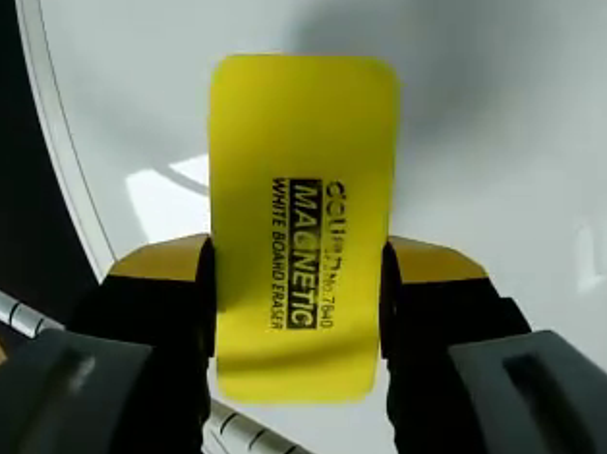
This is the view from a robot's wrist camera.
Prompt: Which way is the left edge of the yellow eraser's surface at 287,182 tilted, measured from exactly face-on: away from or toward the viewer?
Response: Toward

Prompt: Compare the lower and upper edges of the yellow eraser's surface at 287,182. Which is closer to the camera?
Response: Upper

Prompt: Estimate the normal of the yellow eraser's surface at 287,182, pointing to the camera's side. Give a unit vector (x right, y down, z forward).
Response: x=0.18, y=0.26, z=-0.95

